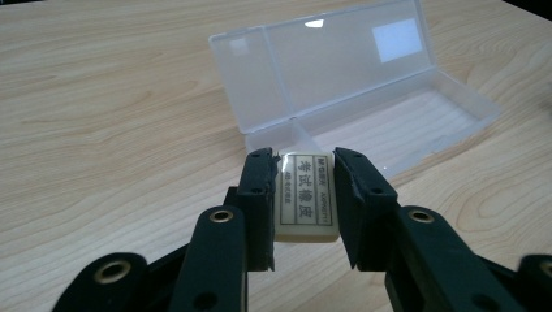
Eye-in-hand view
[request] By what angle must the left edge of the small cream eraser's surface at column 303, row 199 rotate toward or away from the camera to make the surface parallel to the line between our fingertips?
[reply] Turn it 3 degrees away from the camera.
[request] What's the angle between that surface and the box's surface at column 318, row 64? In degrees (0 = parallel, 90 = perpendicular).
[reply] 44 degrees.
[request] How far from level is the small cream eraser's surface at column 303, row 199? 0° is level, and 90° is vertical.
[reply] 4 degrees.
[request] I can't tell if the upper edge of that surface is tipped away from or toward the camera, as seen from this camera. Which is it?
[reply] Away from the camera.
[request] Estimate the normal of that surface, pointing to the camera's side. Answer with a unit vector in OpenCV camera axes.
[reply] [0.05, -0.59, -0.81]
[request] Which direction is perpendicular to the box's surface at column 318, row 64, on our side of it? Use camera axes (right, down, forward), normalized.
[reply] [0.42, 0.05, -0.91]
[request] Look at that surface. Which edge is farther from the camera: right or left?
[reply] The right edge.
